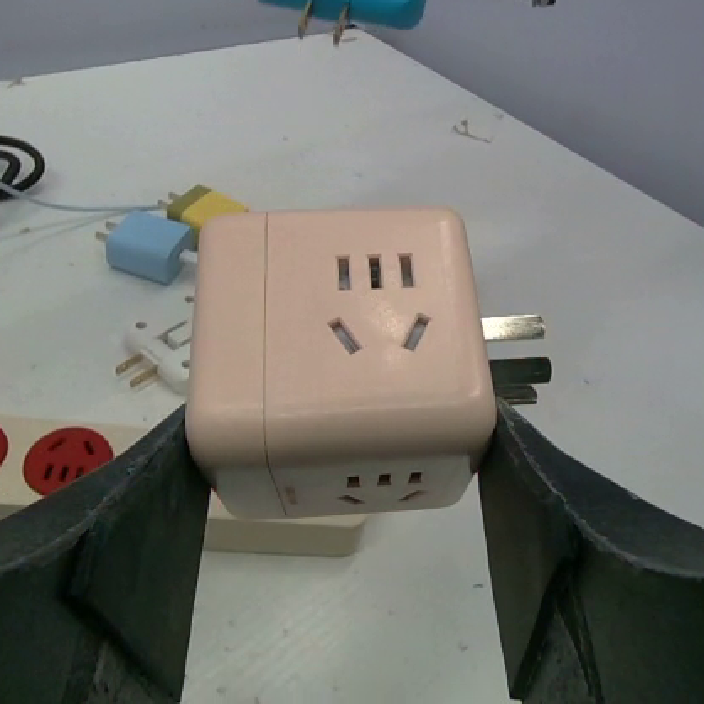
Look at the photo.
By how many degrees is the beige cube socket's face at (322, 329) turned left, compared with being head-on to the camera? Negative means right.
3
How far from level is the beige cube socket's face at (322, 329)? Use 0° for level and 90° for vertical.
21°
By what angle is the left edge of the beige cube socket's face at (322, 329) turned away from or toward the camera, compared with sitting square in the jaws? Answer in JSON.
{"direction": "toward", "degrees": 1}
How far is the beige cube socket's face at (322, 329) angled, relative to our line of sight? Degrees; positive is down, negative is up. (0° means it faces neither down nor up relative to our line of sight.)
-29
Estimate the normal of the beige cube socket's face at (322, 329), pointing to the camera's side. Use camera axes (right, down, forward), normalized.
(-0.01, -0.45, -0.89)
